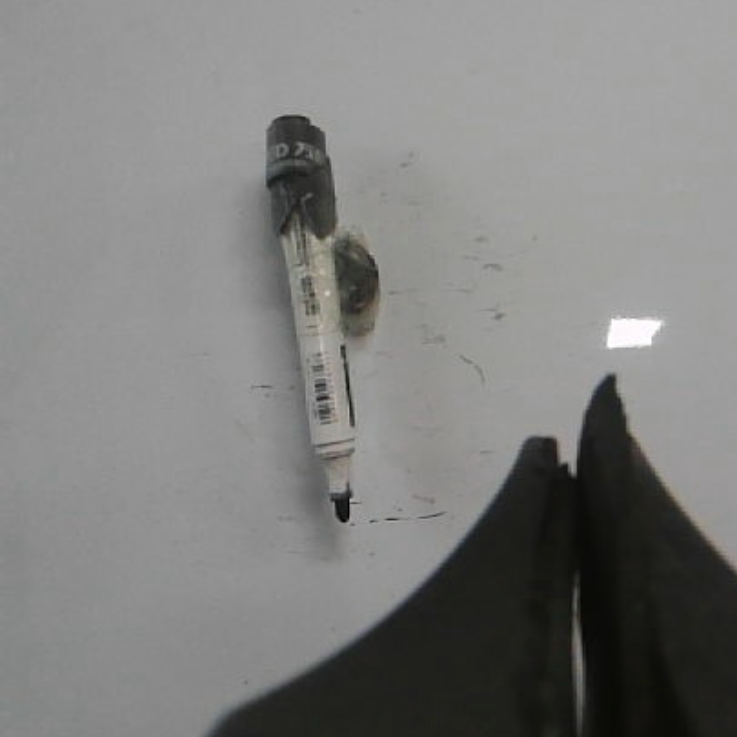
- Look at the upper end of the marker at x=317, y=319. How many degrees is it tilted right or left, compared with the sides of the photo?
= 7° left.
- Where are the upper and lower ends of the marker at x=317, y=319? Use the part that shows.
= x=289, y=115 and x=342, y=521
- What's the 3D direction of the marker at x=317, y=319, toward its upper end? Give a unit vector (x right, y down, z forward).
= (-0.14, -0.99, -0.02)
